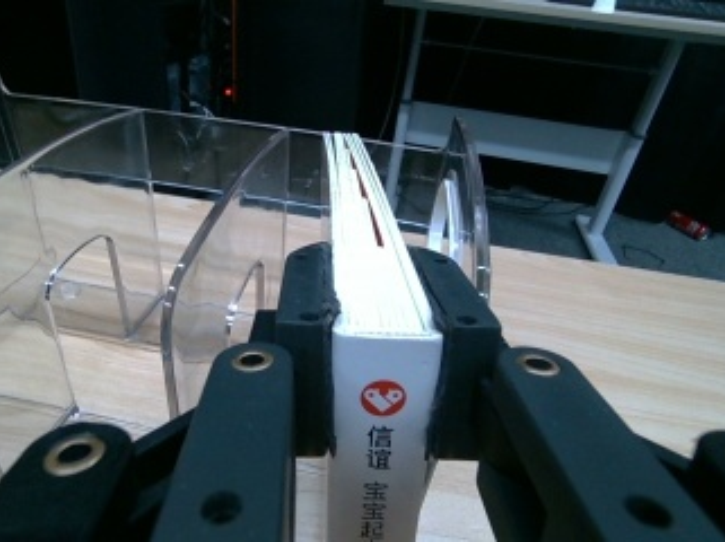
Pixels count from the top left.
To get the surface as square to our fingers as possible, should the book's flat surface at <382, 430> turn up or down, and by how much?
Turn it 6 degrees up.
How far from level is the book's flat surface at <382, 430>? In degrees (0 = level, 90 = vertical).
80 degrees.
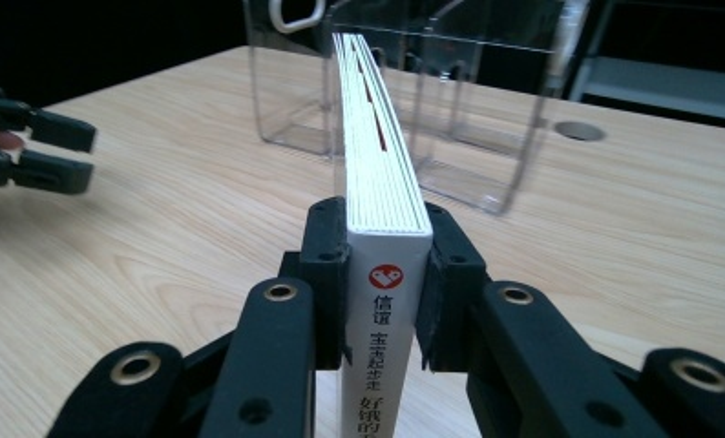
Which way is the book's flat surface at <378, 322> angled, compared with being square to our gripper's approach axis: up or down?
Down.
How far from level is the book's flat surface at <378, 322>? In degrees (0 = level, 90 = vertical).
83 degrees.
